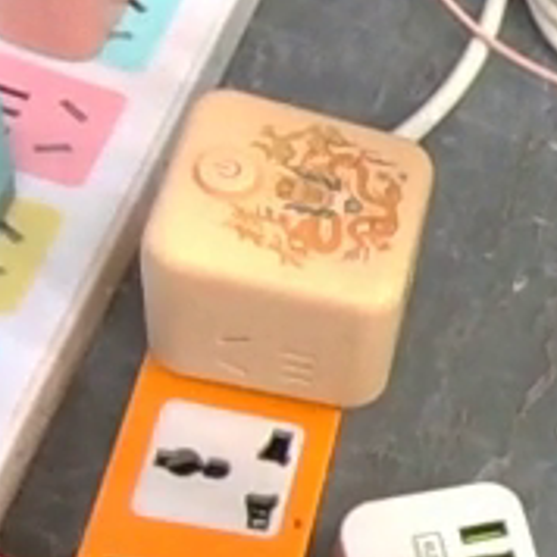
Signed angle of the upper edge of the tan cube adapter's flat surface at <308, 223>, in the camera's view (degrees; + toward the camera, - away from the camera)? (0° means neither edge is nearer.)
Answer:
-33
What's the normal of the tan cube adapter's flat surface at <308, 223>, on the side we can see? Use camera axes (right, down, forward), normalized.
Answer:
(0.04, -0.52, -0.86)
